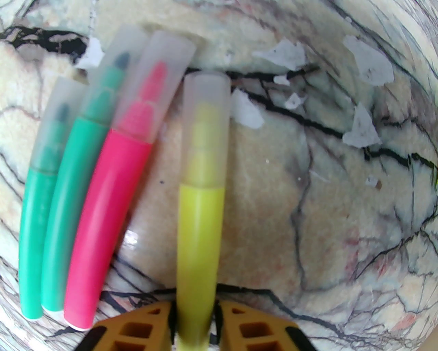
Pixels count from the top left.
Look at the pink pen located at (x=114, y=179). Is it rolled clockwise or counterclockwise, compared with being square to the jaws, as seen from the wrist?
CW.

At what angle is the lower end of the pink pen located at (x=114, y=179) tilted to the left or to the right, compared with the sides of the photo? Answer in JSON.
{"direction": "left", "degrees": 19}

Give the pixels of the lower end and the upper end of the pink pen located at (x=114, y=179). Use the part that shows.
(x=78, y=329) and (x=177, y=35)

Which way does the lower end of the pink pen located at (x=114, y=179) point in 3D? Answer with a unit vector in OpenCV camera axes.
[-0.39, 0.92, 0.05]

